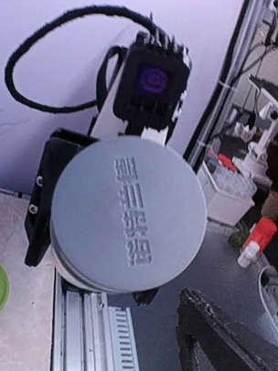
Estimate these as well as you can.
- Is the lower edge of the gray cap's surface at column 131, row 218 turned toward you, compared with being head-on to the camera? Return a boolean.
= true
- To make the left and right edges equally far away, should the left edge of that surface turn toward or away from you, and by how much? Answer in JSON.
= {"turn": "away", "degrees": 13}
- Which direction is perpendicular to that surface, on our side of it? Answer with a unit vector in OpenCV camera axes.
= x=0.24, y=-0.26, z=-0.94
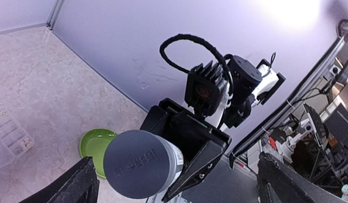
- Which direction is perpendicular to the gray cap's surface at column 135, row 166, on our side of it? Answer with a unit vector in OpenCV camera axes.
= x=-0.15, y=-0.28, z=-0.95
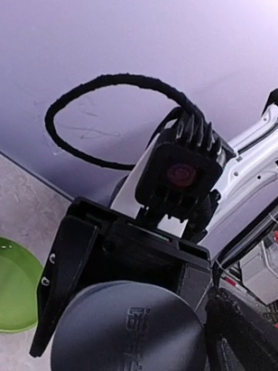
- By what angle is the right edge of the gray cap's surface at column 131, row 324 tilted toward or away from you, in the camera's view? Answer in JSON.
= {"direction": "away", "degrees": 12}
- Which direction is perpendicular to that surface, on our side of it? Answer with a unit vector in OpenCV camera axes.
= x=0.21, y=-0.55, z=-0.81
